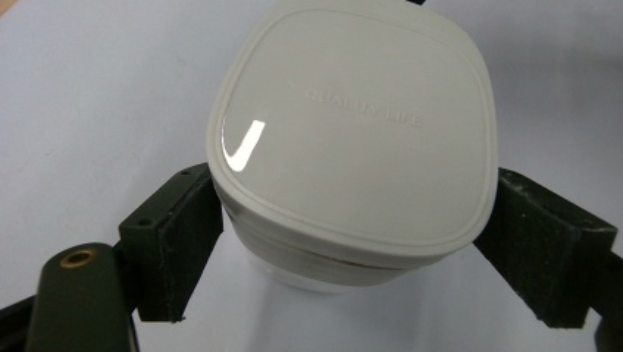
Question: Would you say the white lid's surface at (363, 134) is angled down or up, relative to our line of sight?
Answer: up

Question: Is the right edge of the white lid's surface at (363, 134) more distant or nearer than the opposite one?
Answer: more distant

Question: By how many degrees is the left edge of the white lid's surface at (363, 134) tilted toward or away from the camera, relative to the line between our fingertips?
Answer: 4 degrees toward the camera

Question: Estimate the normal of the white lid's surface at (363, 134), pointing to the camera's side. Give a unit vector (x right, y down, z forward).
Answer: (0.07, -0.31, -0.95)

